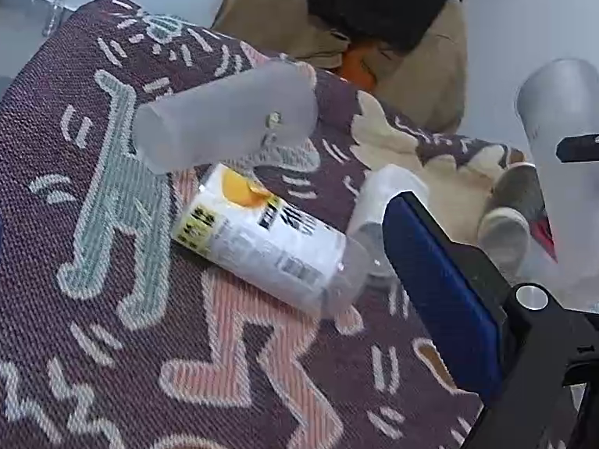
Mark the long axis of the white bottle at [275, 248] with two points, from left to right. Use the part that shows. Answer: [193, 196] and [358, 296]
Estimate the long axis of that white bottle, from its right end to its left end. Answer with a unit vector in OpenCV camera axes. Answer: (-0.83, -0.52, -0.21)
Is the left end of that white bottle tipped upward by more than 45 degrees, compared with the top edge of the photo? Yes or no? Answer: No.
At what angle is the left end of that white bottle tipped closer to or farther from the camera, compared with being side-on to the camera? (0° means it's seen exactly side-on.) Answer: Closer by 12 degrees.
